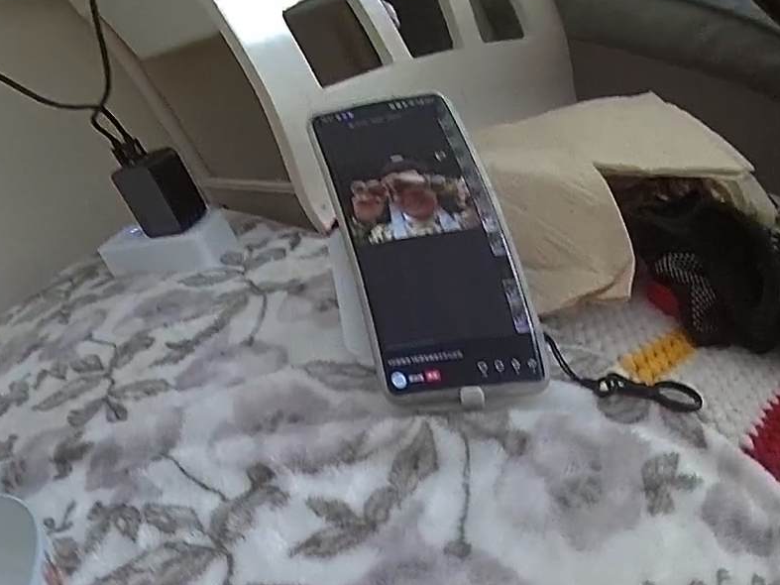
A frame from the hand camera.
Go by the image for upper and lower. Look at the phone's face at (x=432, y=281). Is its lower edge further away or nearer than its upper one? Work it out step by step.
Normal (right, down, forward): [-0.12, -0.36, -0.93]
Result: nearer

